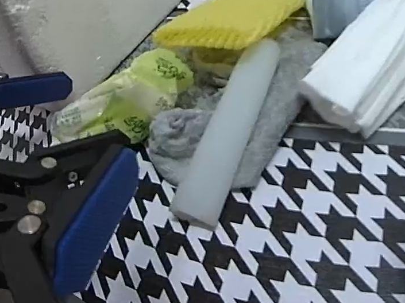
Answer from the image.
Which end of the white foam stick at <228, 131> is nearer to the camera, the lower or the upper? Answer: The lower end
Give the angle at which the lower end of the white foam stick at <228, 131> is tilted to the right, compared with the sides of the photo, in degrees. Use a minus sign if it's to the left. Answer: -22
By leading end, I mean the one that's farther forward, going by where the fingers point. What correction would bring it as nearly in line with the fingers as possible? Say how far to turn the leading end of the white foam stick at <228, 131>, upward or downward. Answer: Turn it downward by 34 degrees
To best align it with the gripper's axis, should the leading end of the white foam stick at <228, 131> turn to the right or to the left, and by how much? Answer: Turn it to the left by 18 degrees
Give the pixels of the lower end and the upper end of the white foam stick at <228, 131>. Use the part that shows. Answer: <191, 224> and <267, 38>
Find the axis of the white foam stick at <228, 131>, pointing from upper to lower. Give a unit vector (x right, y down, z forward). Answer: x=-0.38, y=0.87, z=-0.33
